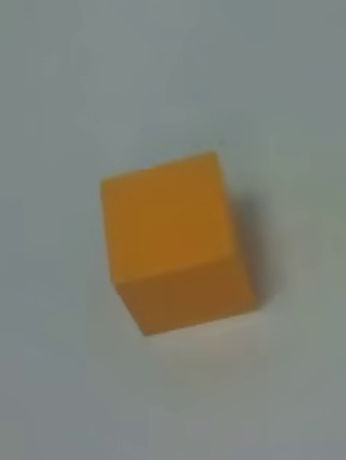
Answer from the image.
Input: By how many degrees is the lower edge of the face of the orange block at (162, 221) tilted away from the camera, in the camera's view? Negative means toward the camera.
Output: -30
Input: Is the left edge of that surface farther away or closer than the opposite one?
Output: farther away
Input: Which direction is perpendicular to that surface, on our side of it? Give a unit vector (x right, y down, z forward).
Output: (-0.22, -0.48, -0.85)
